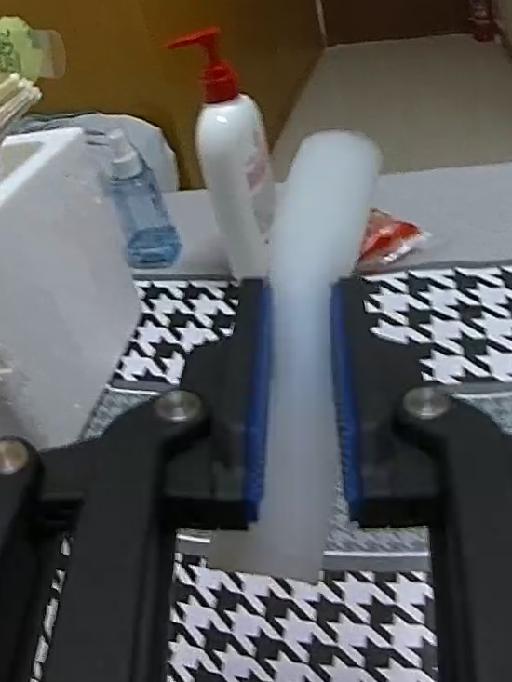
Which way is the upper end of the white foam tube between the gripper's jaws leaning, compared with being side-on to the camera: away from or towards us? Away from us.
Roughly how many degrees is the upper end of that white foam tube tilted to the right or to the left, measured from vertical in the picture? 4 degrees to the right.
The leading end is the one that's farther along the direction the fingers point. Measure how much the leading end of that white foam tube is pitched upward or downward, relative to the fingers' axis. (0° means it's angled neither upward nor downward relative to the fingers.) 39 degrees upward.
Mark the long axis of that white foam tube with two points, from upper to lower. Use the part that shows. column 321, row 129 and column 289, row 579
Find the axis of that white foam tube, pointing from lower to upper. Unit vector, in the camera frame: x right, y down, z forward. [0.10, -0.96, 0.27]
